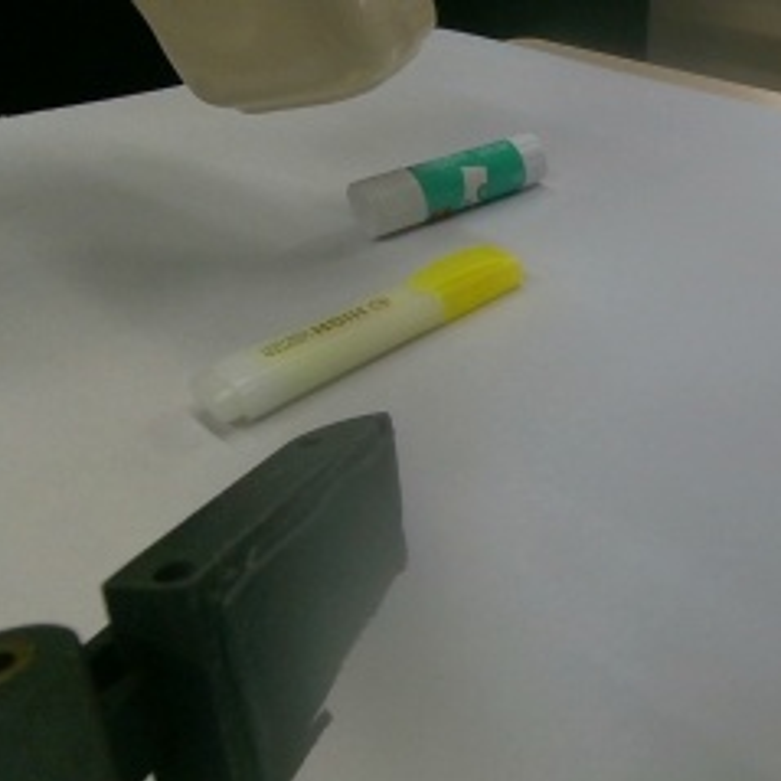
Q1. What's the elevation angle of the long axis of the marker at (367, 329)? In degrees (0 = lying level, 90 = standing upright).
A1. 1°.

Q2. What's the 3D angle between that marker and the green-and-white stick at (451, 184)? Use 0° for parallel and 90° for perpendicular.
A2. 6°.

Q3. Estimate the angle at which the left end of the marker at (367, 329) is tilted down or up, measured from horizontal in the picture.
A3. 26° down.

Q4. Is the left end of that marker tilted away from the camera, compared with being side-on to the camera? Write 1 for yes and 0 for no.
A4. 0

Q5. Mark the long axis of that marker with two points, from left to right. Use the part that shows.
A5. (197, 413) and (516, 256)

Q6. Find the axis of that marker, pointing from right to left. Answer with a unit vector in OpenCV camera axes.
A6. x=-0.80, y=0.48, z=-0.36

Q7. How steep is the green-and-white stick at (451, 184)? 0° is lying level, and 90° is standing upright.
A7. 0°.

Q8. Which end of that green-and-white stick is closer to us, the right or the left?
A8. Left.

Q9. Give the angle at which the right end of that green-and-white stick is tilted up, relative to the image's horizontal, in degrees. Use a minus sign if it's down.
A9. 19

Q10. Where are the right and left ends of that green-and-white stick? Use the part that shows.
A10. (543, 153) and (356, 216)

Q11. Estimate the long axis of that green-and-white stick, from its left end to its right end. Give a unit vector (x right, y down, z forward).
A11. x=0.85, y=-0.45, z=0.27

